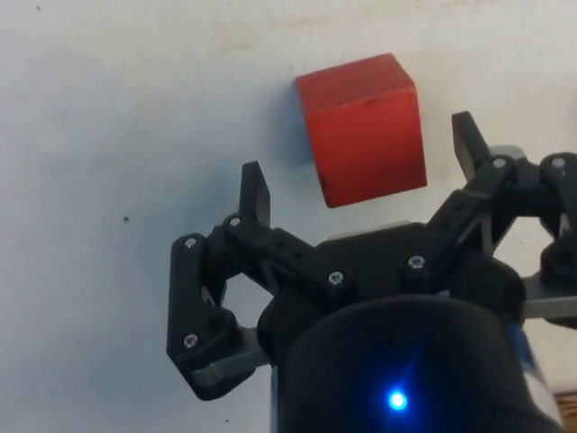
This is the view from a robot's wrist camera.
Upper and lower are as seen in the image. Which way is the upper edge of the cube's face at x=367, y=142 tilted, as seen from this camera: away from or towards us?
Towards.
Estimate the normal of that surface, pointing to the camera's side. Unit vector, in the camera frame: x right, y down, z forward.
x=0.03, y=0.53, z=-0.85
